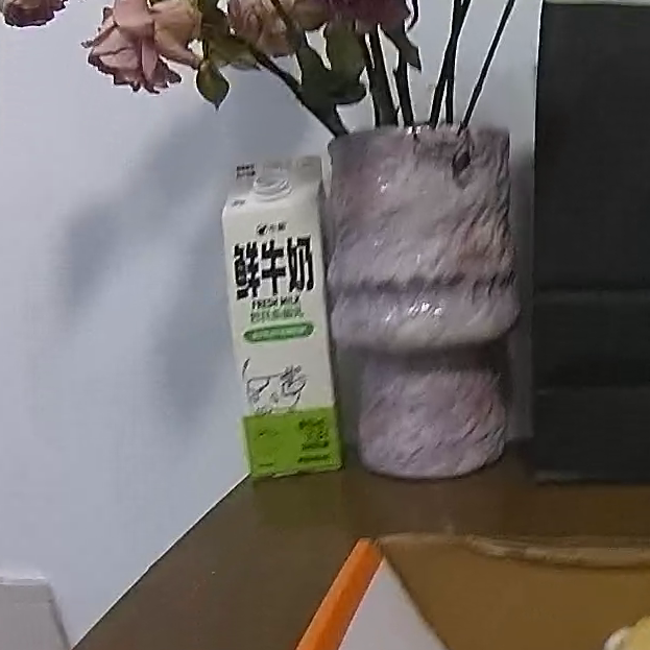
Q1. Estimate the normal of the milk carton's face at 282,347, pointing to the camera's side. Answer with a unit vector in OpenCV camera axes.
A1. (-0.11, 0.12, -0.99)

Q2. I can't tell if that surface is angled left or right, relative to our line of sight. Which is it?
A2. left

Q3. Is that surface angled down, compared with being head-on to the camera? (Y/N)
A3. Y

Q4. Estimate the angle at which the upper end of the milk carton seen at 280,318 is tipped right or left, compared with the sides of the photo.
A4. left by 6°

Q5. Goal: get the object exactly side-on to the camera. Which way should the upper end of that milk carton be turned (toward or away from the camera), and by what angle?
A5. turn it away from the camera by 5°

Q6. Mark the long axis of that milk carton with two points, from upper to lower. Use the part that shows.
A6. 267,161 and 302,474

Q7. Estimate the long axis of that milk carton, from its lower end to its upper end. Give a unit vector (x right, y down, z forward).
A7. (-0.13, -0.99, -0.10)

